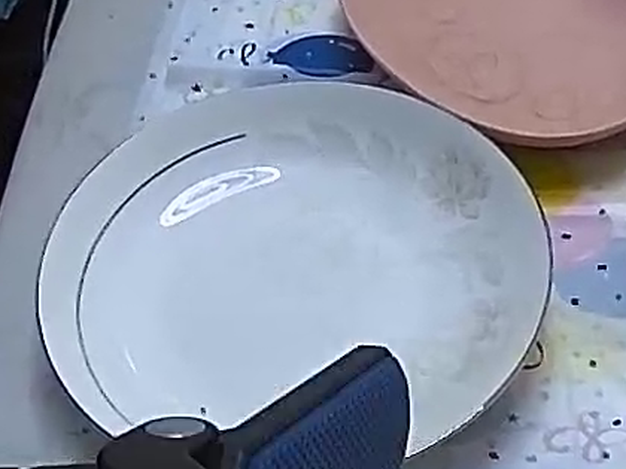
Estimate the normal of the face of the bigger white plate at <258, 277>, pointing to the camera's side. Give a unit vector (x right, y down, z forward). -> x=-0.11, y=-0.66, z=-0.74
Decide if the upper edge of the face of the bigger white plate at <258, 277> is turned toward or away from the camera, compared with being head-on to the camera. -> Away.
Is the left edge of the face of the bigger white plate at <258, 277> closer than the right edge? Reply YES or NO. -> NO
